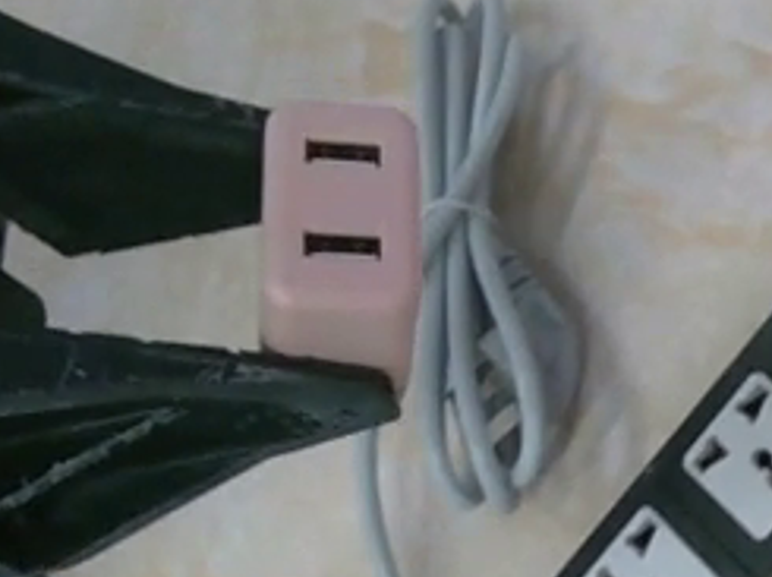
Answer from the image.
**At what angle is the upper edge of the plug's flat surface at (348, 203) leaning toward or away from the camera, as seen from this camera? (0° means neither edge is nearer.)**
Away by 28 deg

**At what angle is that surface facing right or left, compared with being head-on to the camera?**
Right by 2 deg

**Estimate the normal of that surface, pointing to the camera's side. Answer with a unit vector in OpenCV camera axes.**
(0.05, -0.41, -0.91)

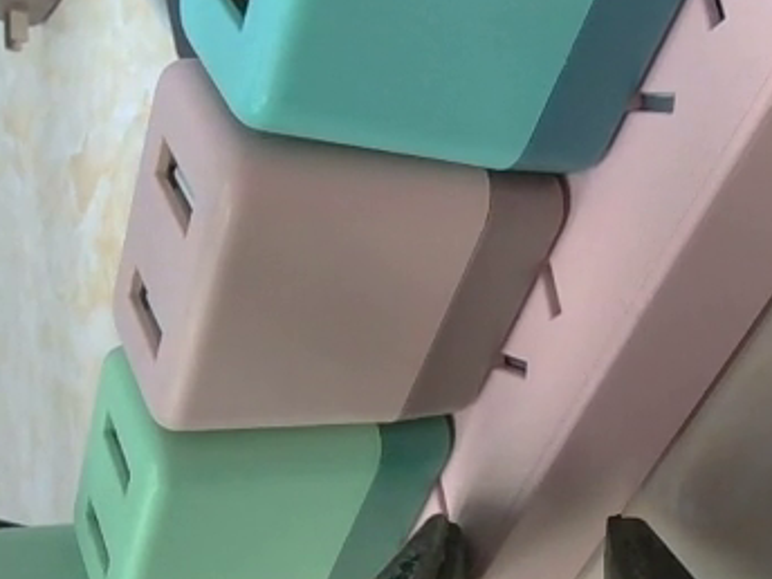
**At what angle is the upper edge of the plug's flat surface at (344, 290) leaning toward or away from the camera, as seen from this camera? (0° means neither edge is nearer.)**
Toward by 39 deg

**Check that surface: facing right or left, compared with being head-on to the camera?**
Right

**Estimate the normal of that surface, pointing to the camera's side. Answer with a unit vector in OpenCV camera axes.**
(0.37, 0.59, -0.71)

